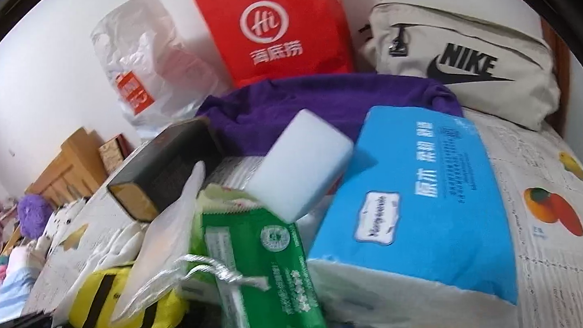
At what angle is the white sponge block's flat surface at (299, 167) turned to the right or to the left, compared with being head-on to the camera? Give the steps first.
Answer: Normal (right, down, forward): [-0.23, -0.10, -0.97]
Result: 12 degrees to the left.
